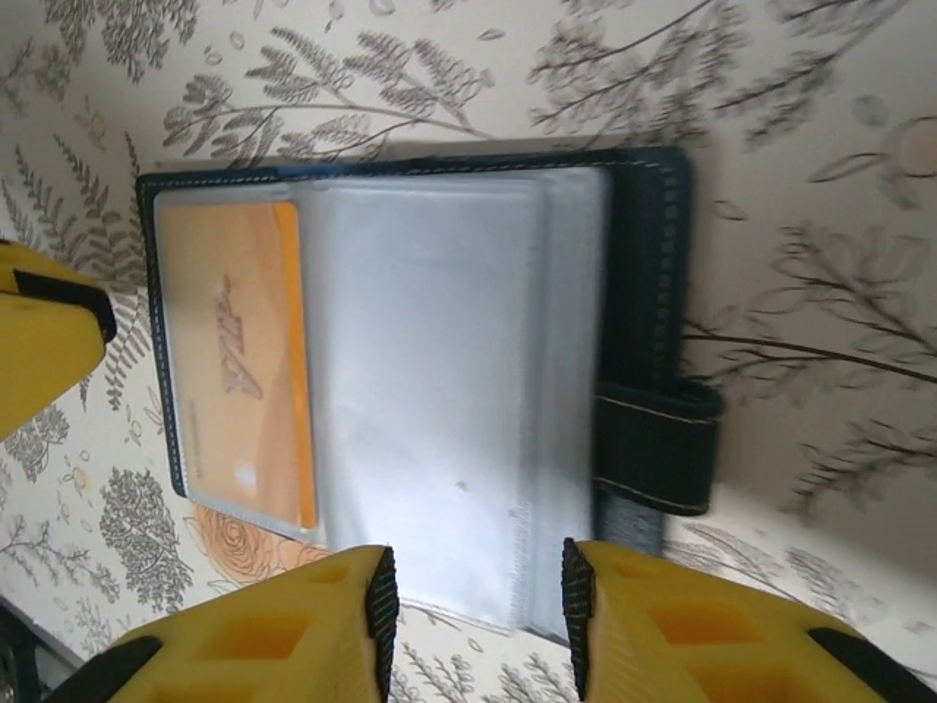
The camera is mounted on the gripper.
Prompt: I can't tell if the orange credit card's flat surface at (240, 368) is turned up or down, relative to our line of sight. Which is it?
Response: Down.

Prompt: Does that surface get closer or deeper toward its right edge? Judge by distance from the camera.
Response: Closer.

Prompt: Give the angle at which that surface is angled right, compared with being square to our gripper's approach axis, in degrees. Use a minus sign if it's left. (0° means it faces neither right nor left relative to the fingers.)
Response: -32

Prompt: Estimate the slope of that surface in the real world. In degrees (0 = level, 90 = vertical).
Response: 1°.

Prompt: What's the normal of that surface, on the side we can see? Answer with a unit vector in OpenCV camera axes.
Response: x=-0.51, y=0.18, z=-0.84

